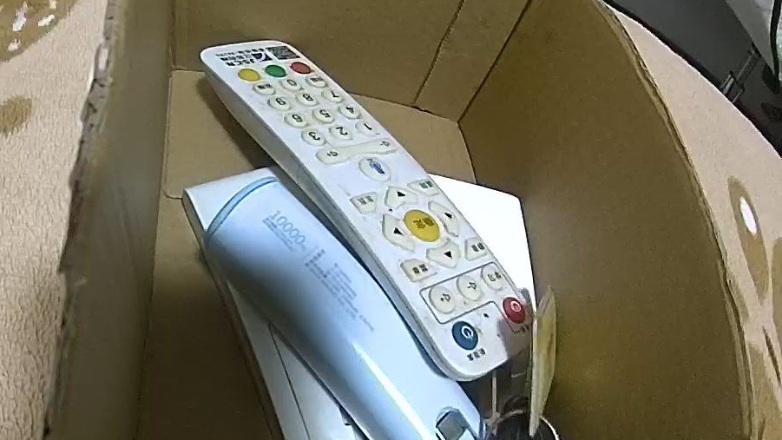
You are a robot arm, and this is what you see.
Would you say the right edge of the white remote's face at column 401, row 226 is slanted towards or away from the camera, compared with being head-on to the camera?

Away from the camera.

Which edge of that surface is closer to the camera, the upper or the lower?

The lower edge.

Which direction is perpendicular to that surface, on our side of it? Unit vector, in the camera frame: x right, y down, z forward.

(0.34, -0.63, -0.70)

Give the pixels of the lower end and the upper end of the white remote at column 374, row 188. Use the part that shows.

column 503, row 366 and column 215, row 36

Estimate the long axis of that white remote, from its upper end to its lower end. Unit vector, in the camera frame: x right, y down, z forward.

(0.60, 0.71, -0.36)

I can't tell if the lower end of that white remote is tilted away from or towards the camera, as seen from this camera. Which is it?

Towards the camera.

